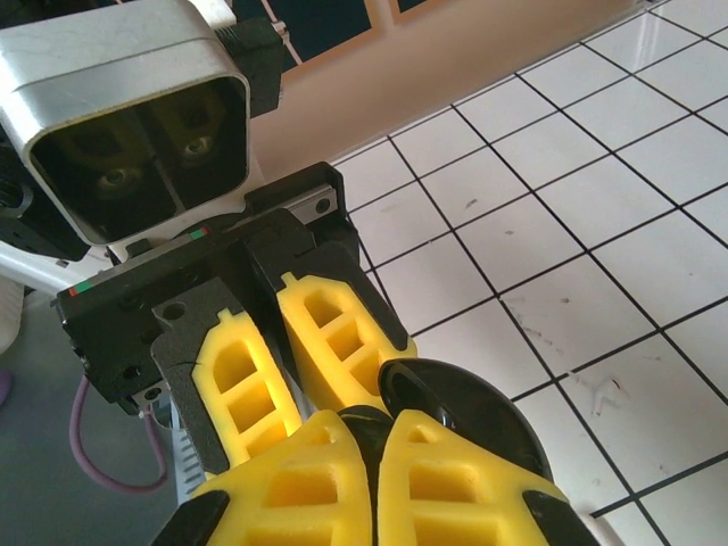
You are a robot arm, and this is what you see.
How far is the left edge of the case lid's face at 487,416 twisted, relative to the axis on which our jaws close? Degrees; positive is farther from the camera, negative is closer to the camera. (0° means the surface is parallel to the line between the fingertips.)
-3
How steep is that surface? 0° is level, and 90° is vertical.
21 degrees.
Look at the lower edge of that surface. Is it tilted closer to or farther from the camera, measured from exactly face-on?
Closer to the camera.
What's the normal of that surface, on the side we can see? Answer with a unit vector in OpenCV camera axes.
x=0.03, y=-0.71, z=-0.70
